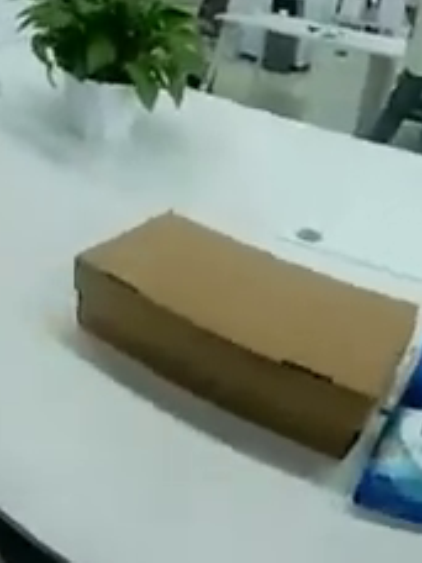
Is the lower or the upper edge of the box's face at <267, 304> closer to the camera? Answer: lower
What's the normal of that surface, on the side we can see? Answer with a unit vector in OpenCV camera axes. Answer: x=0.17, y=-0.81, z=-0.57
